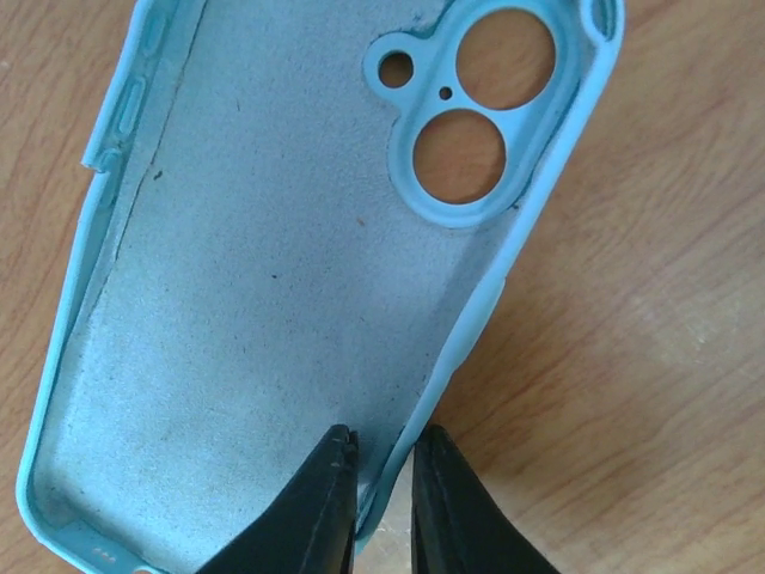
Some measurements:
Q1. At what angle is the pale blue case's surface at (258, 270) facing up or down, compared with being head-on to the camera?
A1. Down by 9°

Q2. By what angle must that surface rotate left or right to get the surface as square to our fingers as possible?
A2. Turn it right by 10°

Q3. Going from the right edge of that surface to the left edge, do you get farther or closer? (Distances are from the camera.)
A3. Farther

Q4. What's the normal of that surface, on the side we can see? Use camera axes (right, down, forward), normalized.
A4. x=-0.18, y=0.18, z=-0.97

